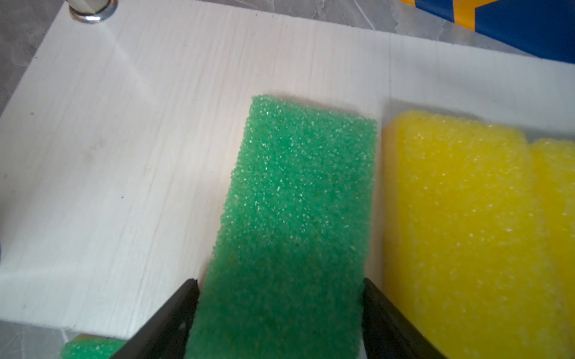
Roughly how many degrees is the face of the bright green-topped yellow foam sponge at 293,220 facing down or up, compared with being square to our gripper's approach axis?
44 degrees up

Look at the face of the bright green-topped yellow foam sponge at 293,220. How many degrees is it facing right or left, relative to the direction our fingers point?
4 degrees right

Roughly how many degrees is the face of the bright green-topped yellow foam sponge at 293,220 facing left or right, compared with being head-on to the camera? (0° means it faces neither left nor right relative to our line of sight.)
7 degrees right

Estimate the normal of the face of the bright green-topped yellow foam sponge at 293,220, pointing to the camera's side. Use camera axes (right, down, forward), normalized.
(0.09, -0.27, -0.96)

